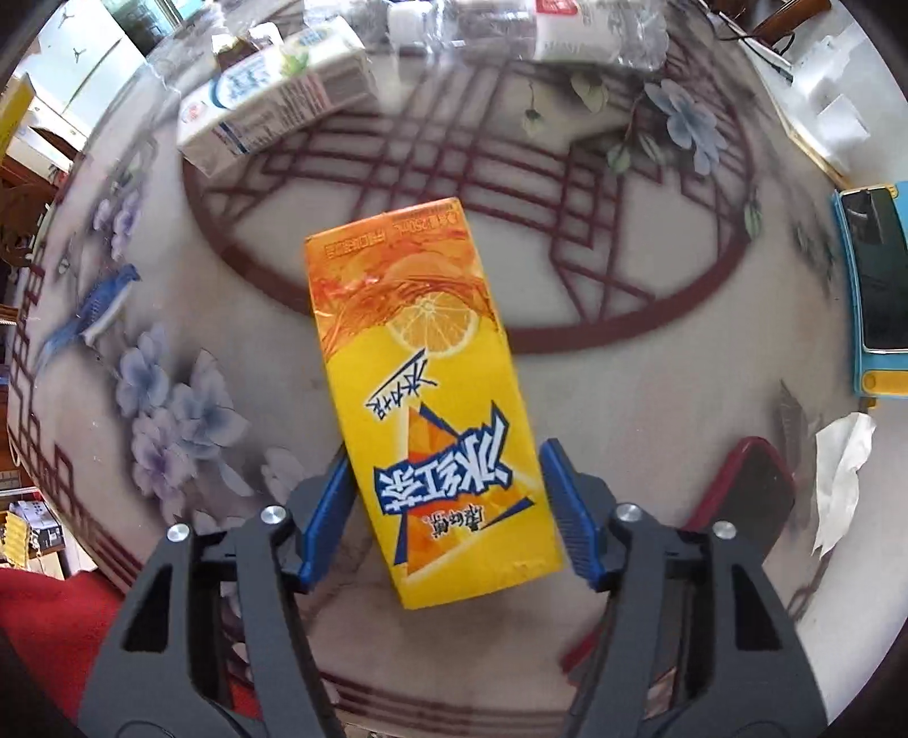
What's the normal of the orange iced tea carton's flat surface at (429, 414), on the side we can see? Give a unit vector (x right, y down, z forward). x=0.04, y=-0.10, z=-0.99
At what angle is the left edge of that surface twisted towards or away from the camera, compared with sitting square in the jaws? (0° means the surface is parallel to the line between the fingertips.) 2 deg towards.
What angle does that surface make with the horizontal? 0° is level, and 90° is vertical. 3 deg.
